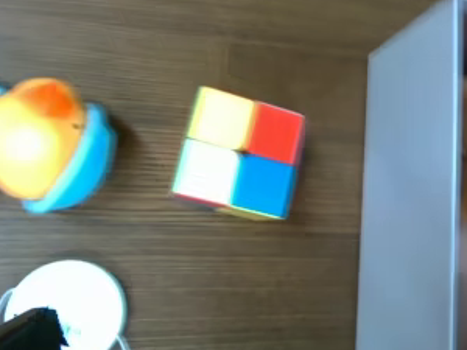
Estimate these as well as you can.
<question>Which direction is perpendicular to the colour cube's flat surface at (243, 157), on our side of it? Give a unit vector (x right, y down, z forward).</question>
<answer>(0.15, -0.09, -0.99)</answer>
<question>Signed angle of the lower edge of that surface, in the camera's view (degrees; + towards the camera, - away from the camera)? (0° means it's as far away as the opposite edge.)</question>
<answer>7</answer>
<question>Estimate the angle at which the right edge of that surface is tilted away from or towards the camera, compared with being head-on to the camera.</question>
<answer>Away from the camera by 10 degrees</answer>
